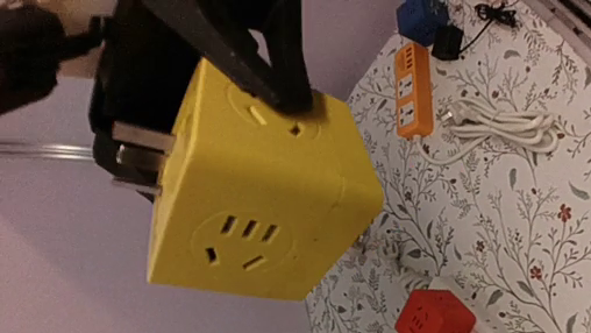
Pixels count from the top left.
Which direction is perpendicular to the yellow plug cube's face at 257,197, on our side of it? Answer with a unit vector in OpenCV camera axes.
[0.12, 0.62, -0.77]

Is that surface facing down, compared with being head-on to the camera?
yes

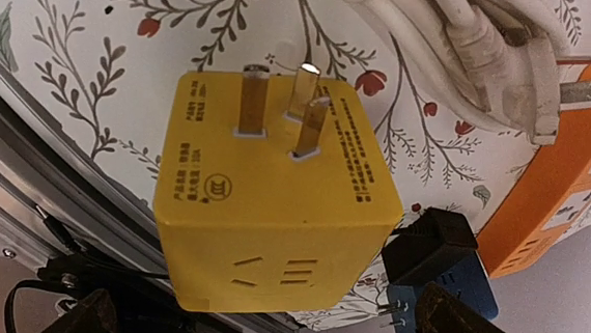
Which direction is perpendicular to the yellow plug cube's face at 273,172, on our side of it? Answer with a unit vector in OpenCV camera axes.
[0.17, -0.66, -0.74]

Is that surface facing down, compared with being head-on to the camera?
no

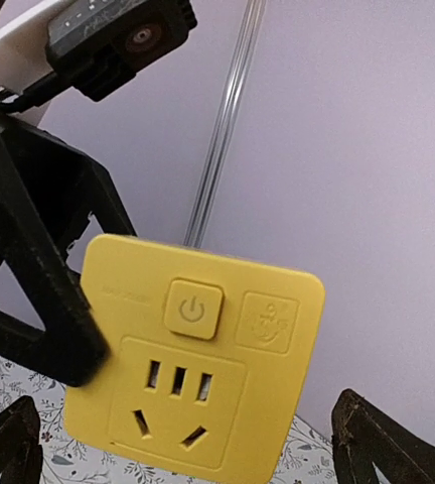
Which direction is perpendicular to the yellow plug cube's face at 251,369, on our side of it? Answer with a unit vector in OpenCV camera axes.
[-0.06, -0.05, -1.00]

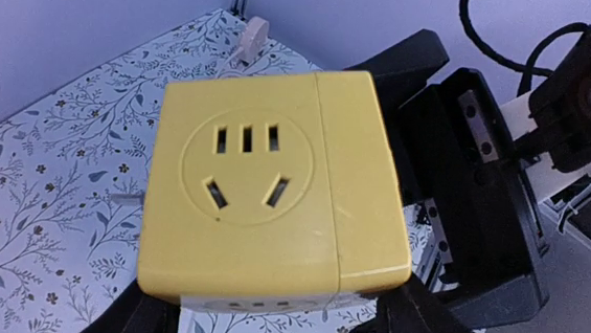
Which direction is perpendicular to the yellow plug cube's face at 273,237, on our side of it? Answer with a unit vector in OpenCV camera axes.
[0.03, -0.44, -0.90]

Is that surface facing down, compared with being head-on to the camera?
no

